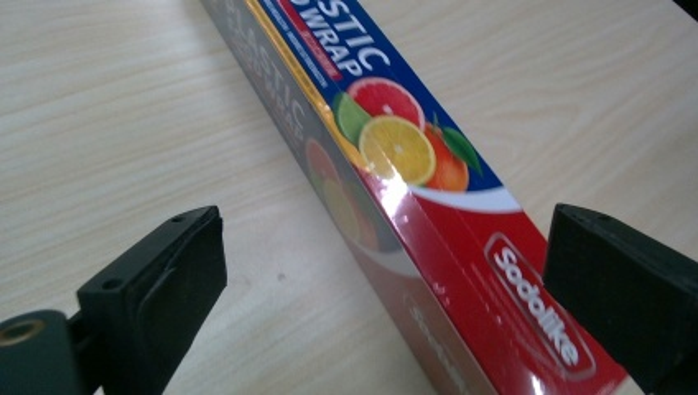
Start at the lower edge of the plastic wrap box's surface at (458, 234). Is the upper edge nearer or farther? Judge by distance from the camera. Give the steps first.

Normal (right, down, forward): [0.14, -0.45, -0.88]
Result: farther

